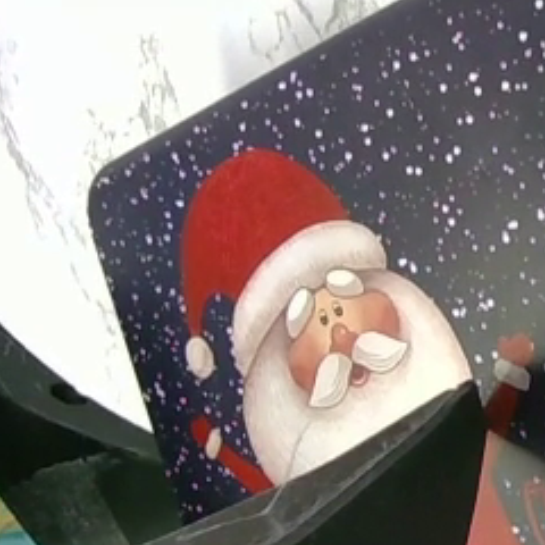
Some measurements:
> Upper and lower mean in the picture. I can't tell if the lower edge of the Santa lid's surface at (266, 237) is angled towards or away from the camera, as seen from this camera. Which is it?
away
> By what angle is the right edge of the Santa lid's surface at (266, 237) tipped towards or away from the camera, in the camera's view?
53 deg towards
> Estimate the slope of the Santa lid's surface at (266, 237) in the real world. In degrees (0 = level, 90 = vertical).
3 deg
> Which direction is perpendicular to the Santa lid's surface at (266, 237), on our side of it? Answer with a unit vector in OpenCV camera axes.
[-0.79, 0.16, -0.59]
